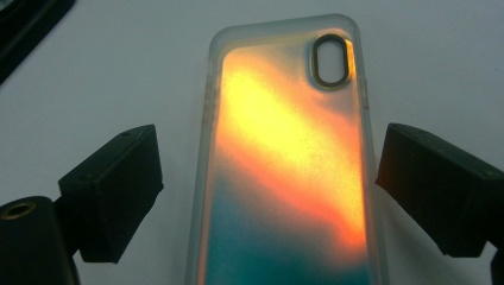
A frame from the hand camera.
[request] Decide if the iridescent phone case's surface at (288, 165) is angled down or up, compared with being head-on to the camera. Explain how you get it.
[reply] Normal (right, down, forward): (-0.17, -0.35, -0.92)
Result: up
